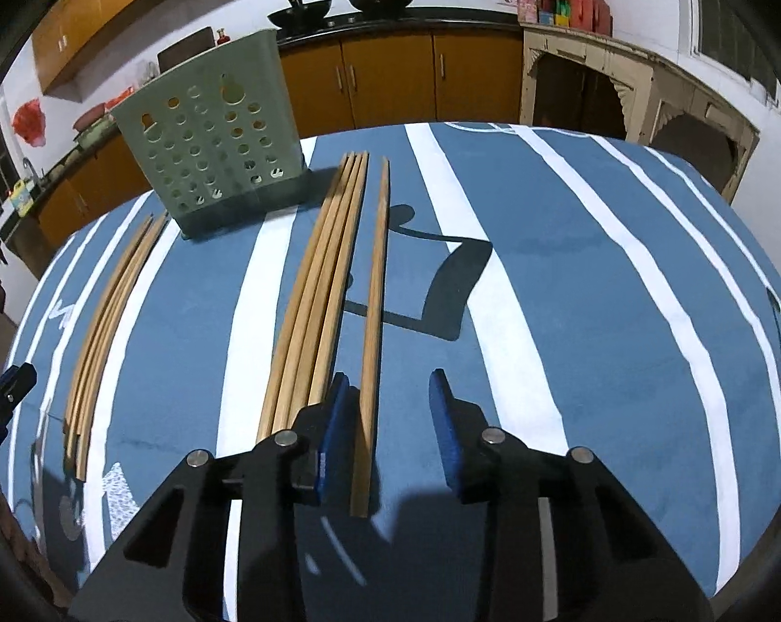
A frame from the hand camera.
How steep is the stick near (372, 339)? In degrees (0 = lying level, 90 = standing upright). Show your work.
Ends: upper (387, 159); lower (360, 517)
Axis, lower to upper (right, down, forward): x=0.03, y=-0.82, z=0.58
Up: x=-0.09, y=-0.58, z=-0.81
Result: 0°.
